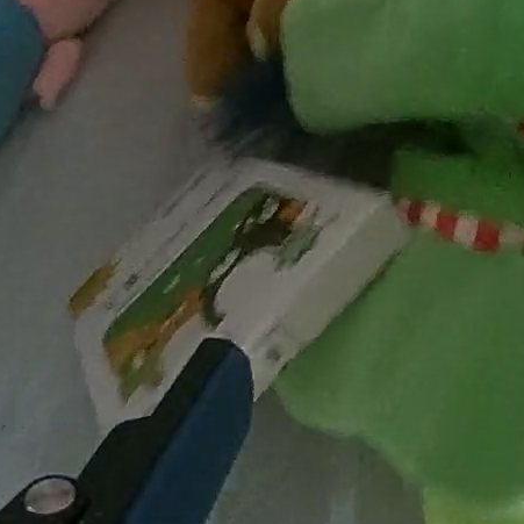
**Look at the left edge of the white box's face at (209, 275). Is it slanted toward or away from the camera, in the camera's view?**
away from the camera

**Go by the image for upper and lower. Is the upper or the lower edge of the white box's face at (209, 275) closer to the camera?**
the lower edge

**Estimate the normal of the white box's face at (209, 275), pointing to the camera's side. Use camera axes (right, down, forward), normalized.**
[-0.63, -0.64, -0.43]

